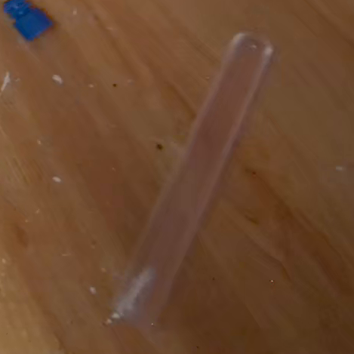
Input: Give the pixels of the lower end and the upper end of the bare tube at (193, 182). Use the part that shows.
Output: (126, 328) and (259, 36)
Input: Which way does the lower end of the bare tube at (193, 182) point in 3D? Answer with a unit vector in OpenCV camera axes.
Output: [-0.44, 0.87, -0.24]
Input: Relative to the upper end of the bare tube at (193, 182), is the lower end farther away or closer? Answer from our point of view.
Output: Closer
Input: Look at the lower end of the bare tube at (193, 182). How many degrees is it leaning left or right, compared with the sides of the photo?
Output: 24° left
